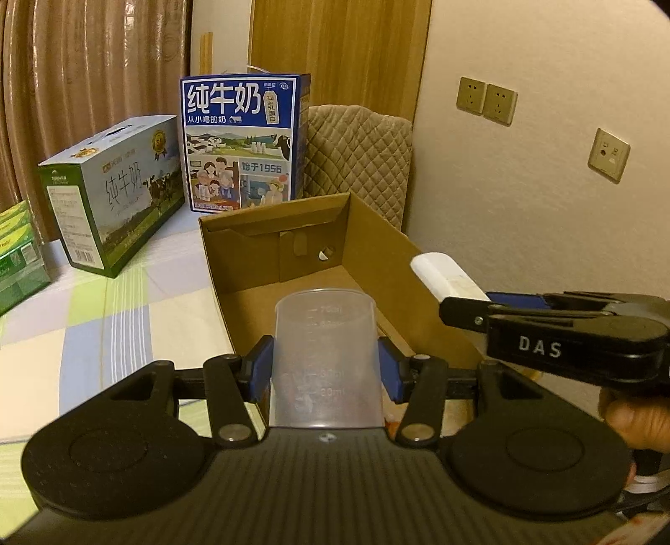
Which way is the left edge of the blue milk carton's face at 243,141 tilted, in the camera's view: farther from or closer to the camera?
farther
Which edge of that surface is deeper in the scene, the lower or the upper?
lower
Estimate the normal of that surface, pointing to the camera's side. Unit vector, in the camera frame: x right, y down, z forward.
x=-0.11, y=0.61, z=-0.78
